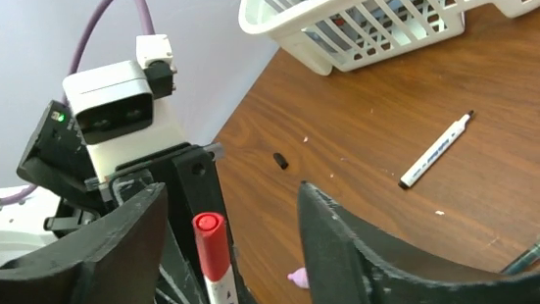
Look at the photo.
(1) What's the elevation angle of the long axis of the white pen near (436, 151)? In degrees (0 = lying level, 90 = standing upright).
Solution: 1 deg
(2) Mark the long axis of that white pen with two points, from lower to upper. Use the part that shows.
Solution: (401, 187) and (473, 111)
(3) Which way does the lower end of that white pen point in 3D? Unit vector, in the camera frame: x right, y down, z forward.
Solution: [-0.65, 0.75, 0.12]
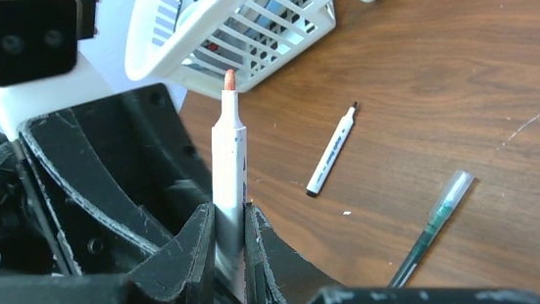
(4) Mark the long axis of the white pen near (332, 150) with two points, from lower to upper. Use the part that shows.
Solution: (310, 196) and (356, 102)
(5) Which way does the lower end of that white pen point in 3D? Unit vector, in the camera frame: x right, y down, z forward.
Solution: [-0.43, 0.90, 0.03]
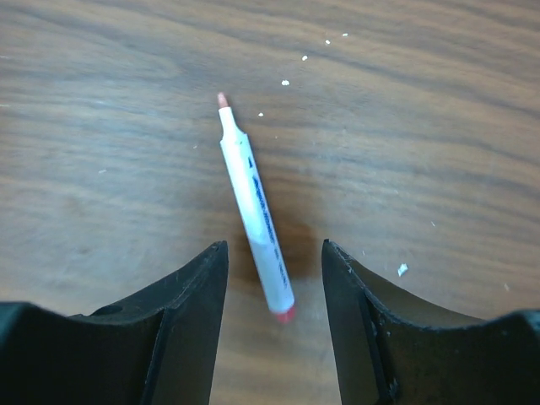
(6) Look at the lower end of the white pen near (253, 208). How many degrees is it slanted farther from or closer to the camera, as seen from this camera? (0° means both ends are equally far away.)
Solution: Farther by 7 deg
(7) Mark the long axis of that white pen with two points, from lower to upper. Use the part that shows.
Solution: (286, 322) and (220, 93)
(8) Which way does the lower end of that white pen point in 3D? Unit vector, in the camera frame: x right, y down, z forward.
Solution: [0.27, 0.96, 0.11]
